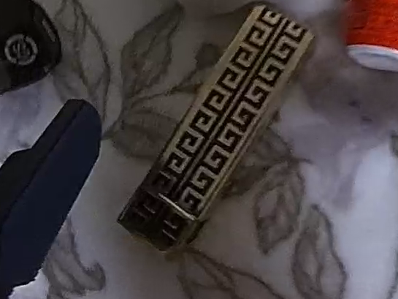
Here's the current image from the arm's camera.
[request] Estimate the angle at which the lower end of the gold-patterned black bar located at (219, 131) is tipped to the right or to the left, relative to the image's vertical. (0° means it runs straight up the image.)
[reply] 32 deg to the left
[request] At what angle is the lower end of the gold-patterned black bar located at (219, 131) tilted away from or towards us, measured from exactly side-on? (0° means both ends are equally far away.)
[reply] 5 deg away from us
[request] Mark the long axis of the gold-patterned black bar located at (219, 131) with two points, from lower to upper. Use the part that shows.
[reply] (147, 242) and (289, 17)
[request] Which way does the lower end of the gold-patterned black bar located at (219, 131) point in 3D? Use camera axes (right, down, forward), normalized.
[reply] (-0.53, 0.84, 0.13)
